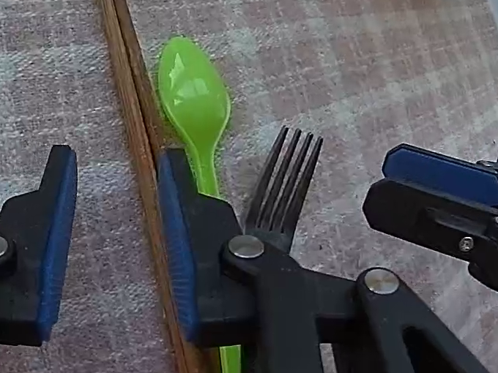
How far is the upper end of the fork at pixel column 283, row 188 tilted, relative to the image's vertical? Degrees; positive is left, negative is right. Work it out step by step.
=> Ends: upper column 300, row 129; lower column 264, row 246
Result: -17
